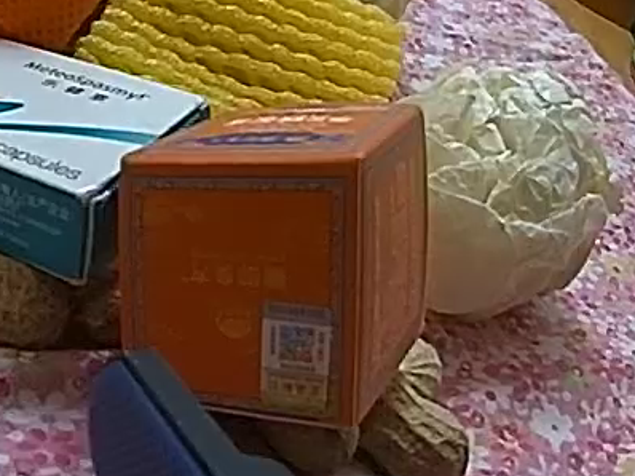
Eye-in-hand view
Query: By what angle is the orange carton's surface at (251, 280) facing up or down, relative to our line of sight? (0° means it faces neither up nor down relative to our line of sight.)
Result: 18° down
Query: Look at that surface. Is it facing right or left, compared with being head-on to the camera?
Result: left
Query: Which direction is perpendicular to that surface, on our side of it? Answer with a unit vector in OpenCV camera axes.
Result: x=-0.23, y=0.26, z=-0.94
